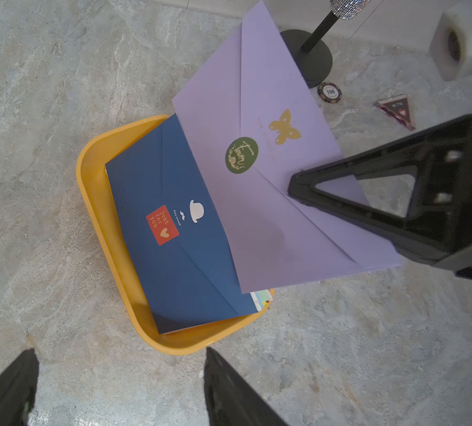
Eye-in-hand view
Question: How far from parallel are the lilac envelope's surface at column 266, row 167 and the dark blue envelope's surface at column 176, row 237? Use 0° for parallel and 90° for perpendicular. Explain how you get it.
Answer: Normal (right, down, forward): (-0.38, 0.09, -0.92)
Other normal: (-0.19, 0.01, -0.98)
Result: 12°

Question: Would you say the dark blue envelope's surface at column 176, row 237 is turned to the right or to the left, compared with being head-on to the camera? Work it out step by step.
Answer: Normal (right, down, forward): (-0.19, 0.01, -0.98)
Result: left

